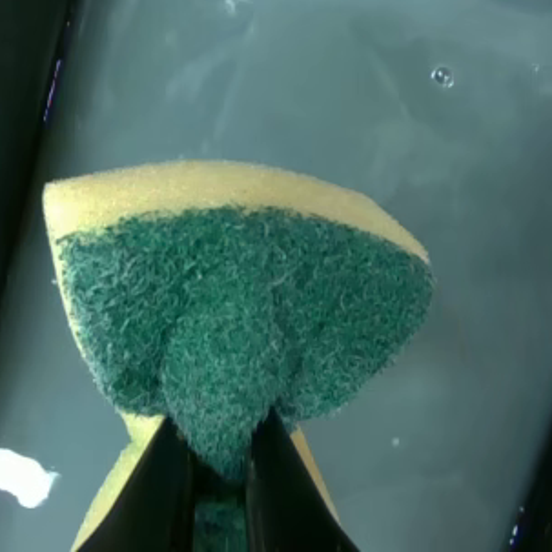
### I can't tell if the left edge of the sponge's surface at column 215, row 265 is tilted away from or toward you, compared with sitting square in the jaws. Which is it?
toward

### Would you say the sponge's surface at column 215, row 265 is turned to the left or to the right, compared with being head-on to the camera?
right

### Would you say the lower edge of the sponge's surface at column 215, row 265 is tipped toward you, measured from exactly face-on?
nope

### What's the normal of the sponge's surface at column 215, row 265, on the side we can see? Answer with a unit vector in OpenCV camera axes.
[0.23, 0.30, -0.93]

